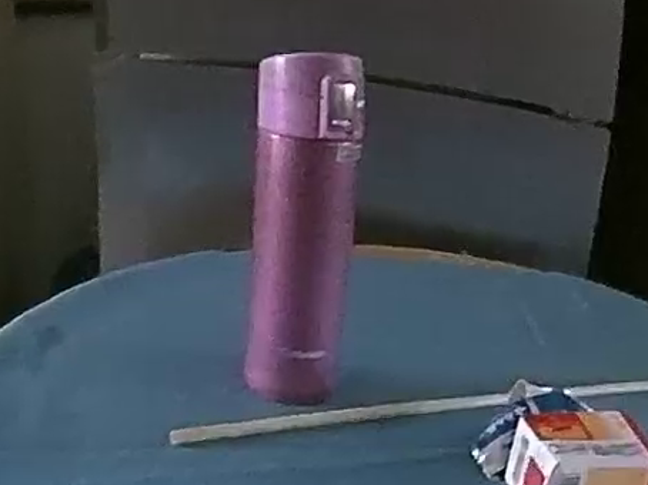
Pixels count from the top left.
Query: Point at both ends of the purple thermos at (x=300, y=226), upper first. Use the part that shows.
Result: (x=308, y=49) and (x=283, y=405)
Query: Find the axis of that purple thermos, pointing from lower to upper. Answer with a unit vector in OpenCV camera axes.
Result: x=0.11, y=-0.95, z=-0.31
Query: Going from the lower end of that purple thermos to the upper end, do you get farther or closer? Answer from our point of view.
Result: Closer.
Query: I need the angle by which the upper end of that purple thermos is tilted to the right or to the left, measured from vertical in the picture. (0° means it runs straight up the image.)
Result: To the right by 4 deg.
